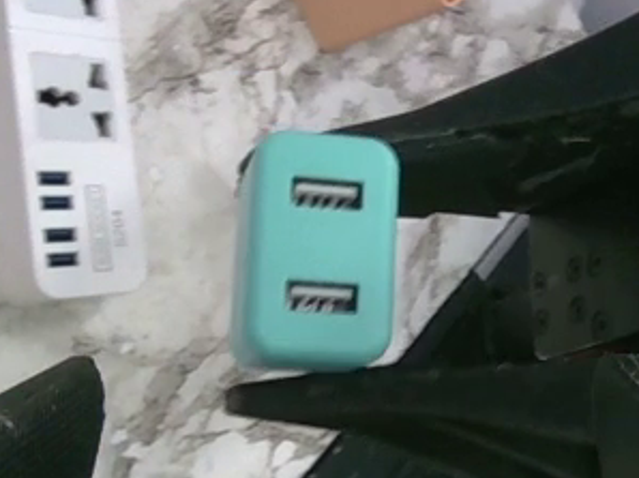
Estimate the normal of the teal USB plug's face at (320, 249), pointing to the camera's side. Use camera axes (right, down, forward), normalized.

[0.20, -0.16, -0.97]

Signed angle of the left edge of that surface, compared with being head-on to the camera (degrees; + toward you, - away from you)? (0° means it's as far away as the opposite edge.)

12

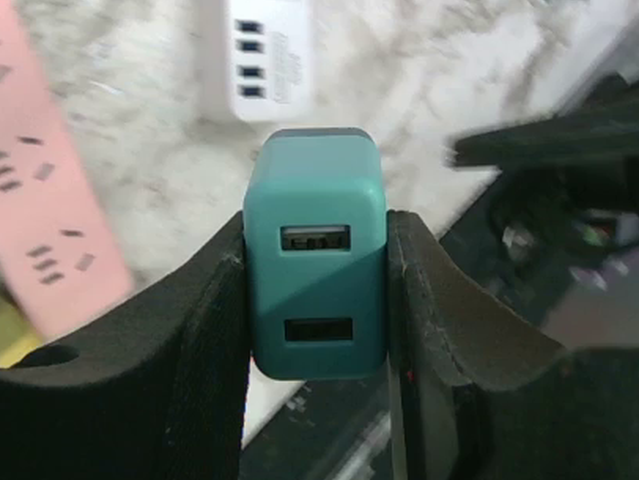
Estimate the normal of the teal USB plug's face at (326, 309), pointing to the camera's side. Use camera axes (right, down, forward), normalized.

[-0.01, 0.31, -0.95]

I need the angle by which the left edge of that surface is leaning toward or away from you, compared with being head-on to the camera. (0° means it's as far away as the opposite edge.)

0 degrees

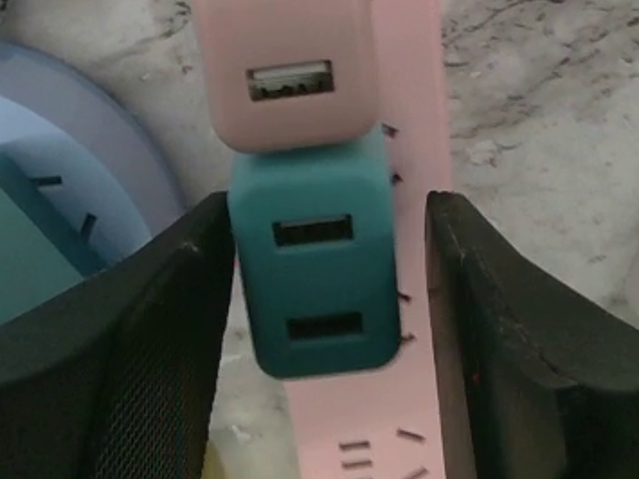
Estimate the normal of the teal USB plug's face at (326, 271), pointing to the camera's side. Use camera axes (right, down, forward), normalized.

[0.01, 0.48, -0.88]

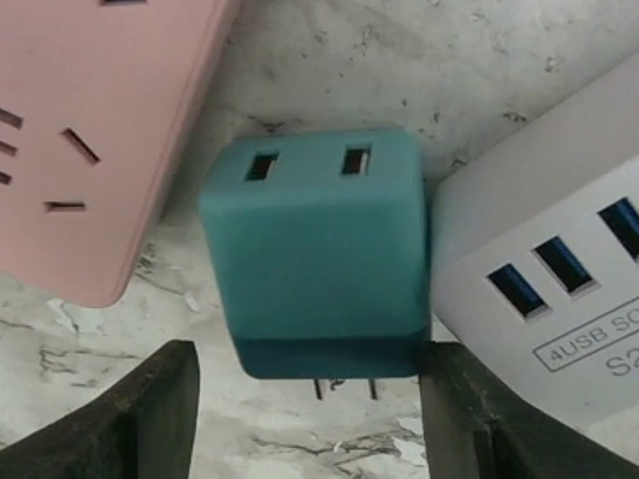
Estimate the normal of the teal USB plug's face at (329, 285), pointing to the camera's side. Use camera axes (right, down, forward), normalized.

[-0.15, 0.53, -0.84]

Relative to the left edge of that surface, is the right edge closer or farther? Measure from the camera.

Closer

